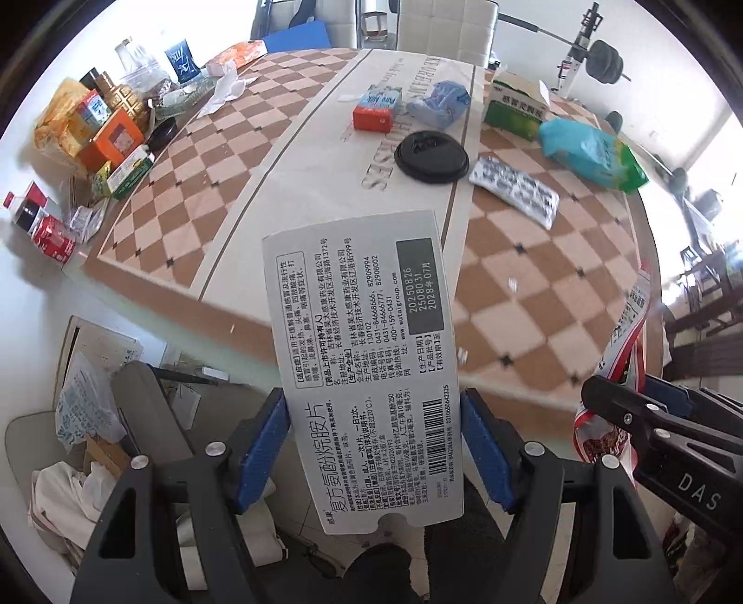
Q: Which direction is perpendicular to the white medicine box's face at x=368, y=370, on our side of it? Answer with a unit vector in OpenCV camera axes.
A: [0.01, 0.01, -1.00]
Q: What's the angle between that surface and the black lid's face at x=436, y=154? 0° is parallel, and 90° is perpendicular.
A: 17 degrees
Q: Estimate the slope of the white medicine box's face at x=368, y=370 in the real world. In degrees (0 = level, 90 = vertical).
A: 20 degrees
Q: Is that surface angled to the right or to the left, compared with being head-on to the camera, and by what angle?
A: 0 degrees
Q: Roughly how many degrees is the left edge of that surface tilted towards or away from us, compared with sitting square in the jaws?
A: 0 degrees
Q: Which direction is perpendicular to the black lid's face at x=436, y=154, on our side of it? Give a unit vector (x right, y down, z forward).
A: [-0.04, -0.28, -0.96]
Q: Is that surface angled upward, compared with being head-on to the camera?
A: yes
